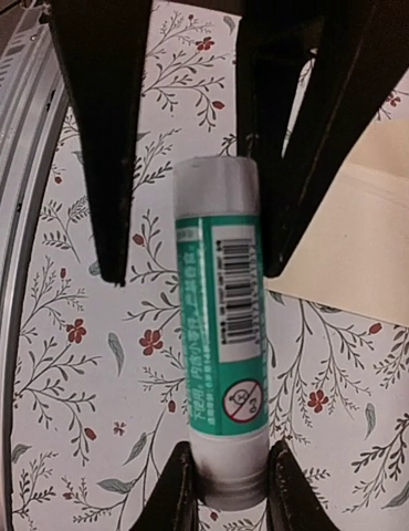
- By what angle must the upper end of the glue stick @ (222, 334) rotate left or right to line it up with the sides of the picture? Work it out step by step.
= Ends: upper (213, 157); lower (233, 510)
Result: turn it 3° right
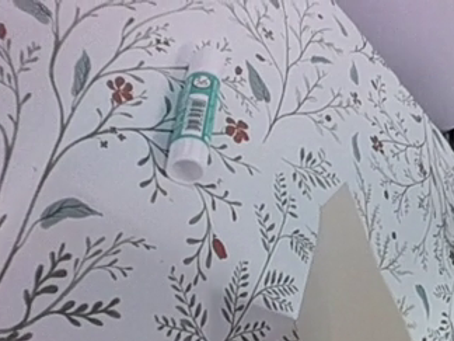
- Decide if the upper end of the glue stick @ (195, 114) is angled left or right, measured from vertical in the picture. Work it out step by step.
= Ends: upper (210, 47); lower (184, 183)
Result: right
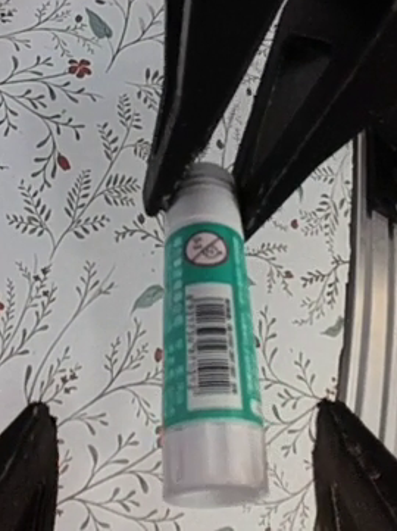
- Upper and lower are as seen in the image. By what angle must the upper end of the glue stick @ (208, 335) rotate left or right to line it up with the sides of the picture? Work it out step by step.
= Ends: upper (199, 163); lower (217, 506)
Result: turn it 3° right
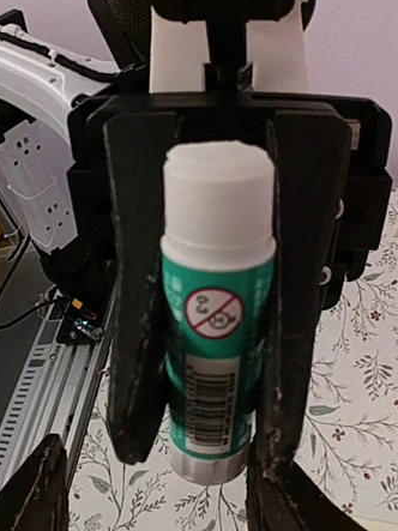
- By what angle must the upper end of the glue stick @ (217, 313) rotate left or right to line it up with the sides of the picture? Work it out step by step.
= Ends: upper (214, 142); lower (211, 485)
Result: turn it 1° left
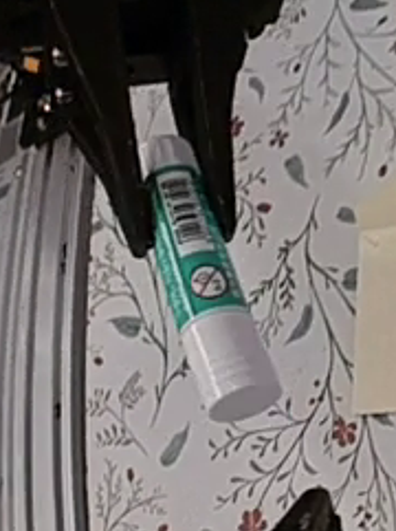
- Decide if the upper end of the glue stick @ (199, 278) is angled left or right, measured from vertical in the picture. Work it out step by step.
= Ends: upper (158, 136); lower (247, 417)
Result: left
